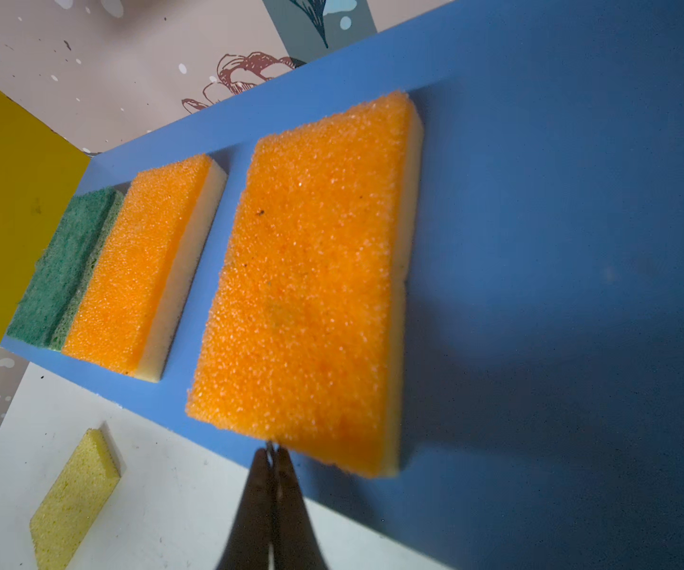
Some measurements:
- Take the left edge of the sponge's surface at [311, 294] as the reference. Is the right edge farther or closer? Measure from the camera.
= Closer
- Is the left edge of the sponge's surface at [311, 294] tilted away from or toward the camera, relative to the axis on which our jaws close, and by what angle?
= Away by 33 degrees
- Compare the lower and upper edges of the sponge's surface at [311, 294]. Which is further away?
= Upper
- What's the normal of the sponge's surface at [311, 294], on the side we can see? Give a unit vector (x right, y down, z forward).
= x=-0.36, y=-0.37, z=-0.86
